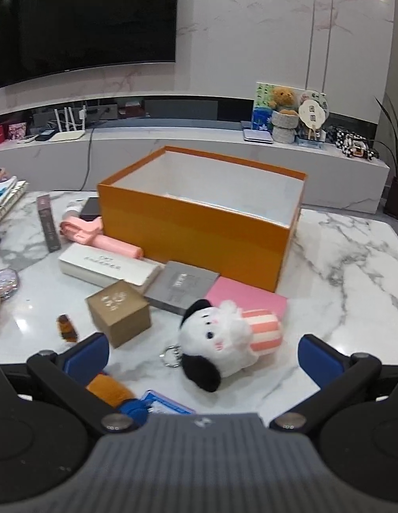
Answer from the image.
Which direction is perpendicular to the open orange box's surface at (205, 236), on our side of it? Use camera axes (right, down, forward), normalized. (-0.42, 0.54, -0.73)
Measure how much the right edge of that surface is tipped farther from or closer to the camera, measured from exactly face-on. 28 degrees closer
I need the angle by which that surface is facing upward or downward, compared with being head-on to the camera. 32 degrees down
